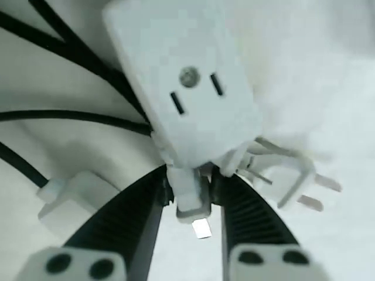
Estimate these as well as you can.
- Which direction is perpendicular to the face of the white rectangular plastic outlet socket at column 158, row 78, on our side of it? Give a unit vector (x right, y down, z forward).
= (0.10, 0.41, -0.91)
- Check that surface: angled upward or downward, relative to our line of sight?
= downward
